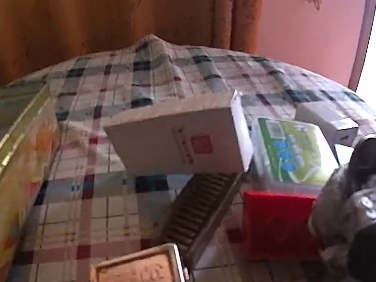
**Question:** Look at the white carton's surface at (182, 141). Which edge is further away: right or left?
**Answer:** the left edge

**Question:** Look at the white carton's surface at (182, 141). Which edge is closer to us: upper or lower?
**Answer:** the upper edge

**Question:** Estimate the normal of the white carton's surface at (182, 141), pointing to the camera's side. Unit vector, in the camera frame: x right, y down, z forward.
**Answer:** (-0.28, 0.50, -0.82)

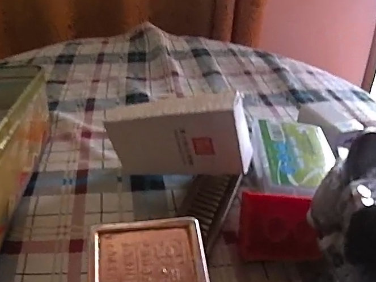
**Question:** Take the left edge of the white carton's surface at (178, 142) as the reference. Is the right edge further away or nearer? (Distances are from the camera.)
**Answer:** nearer

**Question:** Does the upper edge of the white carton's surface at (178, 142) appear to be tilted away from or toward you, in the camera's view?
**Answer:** toward me

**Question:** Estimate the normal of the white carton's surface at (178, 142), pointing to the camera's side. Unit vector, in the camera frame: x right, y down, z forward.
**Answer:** (-0.28, 0.49, -0.83)

